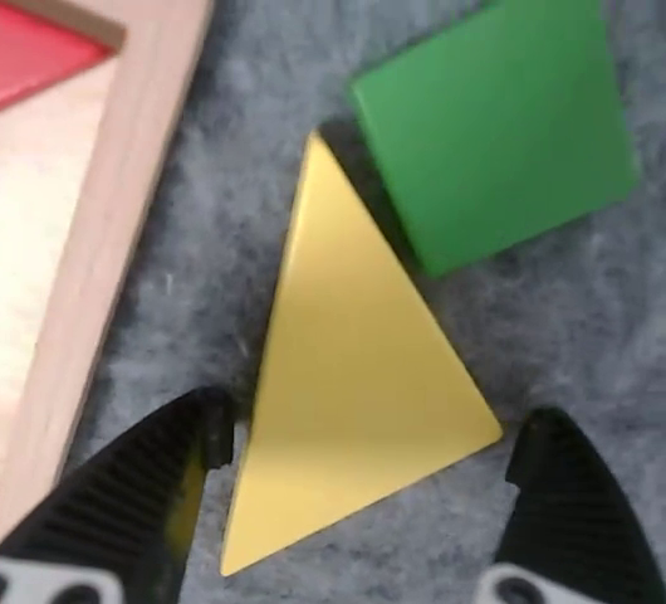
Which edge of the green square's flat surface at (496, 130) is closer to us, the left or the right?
the left edge
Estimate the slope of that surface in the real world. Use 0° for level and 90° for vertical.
1°
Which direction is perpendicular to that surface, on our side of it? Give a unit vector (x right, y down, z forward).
x=0.13, y=0.36, z=-0.92
